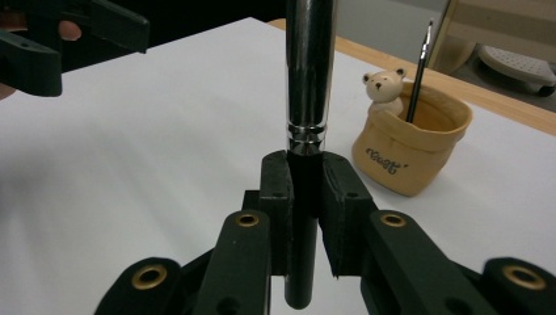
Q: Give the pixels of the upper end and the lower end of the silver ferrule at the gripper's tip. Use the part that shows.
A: x=314, y=0 and x=304, y=155
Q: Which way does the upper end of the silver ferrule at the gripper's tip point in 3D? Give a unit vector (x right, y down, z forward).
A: (0.02, -0.89, -0.46)
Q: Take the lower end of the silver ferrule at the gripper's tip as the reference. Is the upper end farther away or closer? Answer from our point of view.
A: closer
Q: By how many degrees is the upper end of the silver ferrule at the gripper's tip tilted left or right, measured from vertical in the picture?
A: right by 4 degrees
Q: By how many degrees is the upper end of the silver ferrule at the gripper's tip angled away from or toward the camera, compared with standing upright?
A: away from the camera by 17 degrees
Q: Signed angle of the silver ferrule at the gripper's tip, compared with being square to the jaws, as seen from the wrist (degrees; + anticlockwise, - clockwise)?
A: -1
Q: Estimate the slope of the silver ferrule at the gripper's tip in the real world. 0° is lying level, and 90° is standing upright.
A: 73 degrees
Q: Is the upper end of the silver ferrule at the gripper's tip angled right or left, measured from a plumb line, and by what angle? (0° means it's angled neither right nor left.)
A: 0 degrees
